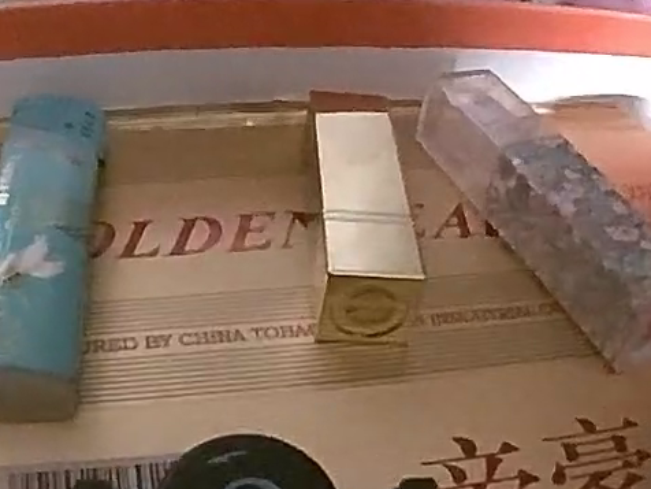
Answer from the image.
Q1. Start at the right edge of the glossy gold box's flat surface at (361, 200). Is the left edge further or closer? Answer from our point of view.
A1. closer

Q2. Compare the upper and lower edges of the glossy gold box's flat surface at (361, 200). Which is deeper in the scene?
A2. upper

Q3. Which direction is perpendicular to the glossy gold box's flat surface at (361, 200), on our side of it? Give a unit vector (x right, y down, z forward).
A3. [0.16, -0.73, -0.67]

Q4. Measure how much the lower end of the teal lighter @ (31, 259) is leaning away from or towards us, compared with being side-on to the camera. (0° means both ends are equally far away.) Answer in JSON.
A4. {"direction": "towards", "degrees": 47}

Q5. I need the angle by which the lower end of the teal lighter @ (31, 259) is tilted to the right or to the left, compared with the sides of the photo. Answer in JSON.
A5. {"direction": "left", "degrees": 10}

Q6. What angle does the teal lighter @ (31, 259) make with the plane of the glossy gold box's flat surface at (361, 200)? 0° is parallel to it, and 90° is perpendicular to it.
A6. 1°

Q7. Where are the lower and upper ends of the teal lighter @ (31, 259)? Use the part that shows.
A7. (5, 422) and (63, 97)

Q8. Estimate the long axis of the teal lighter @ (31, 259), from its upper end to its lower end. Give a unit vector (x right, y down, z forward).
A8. [0.12, 0.69, -0.71]

